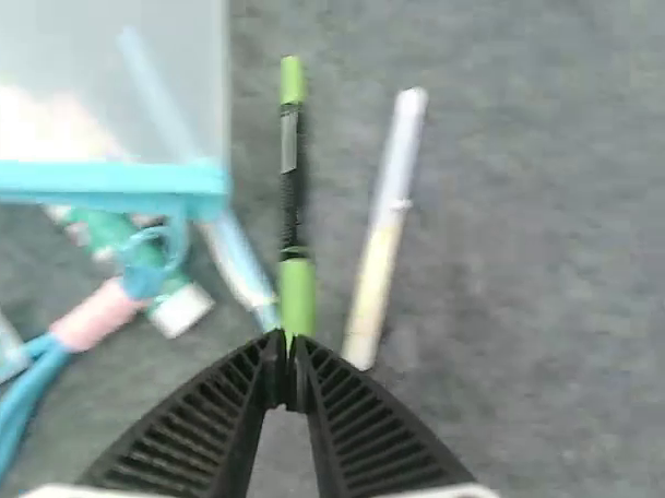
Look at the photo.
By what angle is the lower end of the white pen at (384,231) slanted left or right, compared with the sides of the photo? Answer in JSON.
{"direction": "left", "degrees": 12}

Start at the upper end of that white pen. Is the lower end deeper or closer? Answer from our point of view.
Closer

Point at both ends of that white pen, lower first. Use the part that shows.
(355,368) and (416,87)

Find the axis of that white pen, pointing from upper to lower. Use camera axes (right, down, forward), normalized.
x=-0.23, y=0.90, z=-0.36

